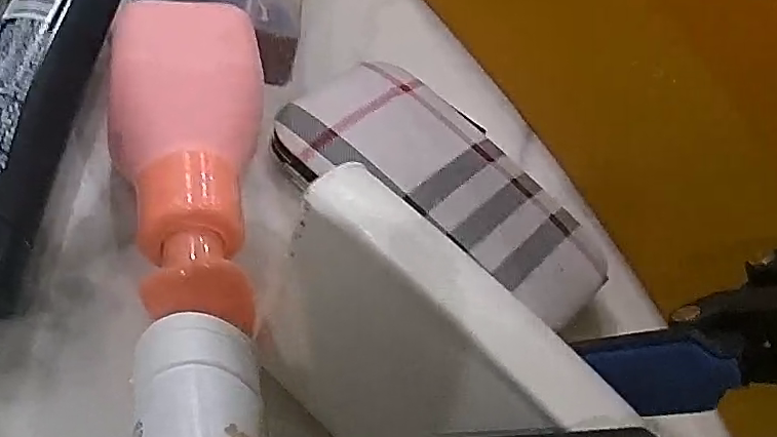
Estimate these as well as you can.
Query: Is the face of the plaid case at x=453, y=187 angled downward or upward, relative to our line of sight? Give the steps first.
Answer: Normal (right, down, forward): x=0.31, y=-0.58, z=-0.75
Result: Up
